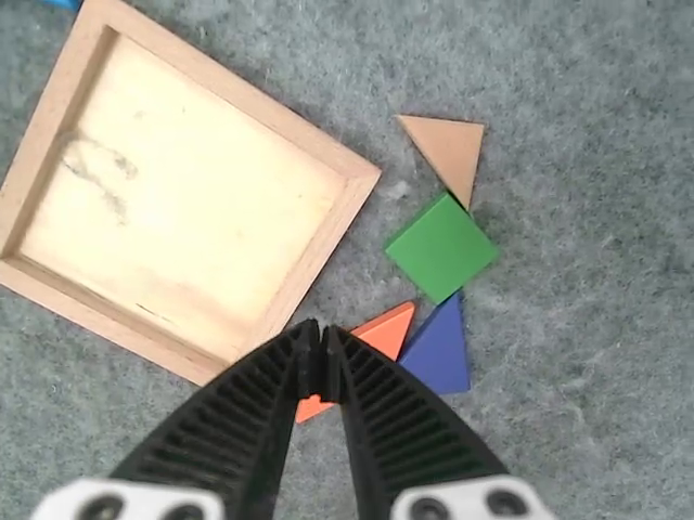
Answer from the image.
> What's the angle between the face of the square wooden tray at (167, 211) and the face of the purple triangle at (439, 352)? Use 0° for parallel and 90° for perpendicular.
4 degrees.
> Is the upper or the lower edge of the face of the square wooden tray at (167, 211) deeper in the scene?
The lower edge.
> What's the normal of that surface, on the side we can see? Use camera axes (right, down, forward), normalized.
[0.05, 0.28, -0.96]
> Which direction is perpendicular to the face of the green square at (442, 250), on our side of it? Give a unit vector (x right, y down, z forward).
[0.04, 0.29, -0.96]
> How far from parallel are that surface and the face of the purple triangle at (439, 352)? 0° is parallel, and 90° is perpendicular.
5 degrees.
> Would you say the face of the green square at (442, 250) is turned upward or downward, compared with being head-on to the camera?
Downward.
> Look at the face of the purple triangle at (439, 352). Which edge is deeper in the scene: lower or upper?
The lower edge.
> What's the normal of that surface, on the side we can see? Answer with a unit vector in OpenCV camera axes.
[0.04, 0.21, -0.98]
